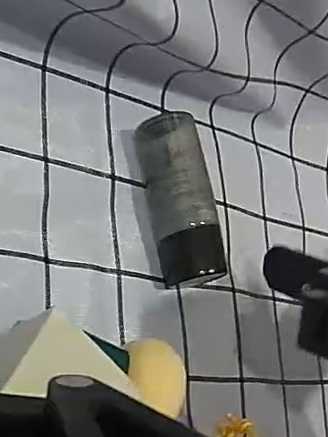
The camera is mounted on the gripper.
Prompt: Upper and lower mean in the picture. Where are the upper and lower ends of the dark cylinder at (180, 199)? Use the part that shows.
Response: (160, 113) and (195, 285)

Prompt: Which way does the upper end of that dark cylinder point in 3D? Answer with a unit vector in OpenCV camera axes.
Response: (-0.20, -0.95, 0.23)

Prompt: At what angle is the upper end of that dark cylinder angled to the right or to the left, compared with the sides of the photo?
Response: 12° left

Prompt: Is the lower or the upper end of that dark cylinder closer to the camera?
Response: lower

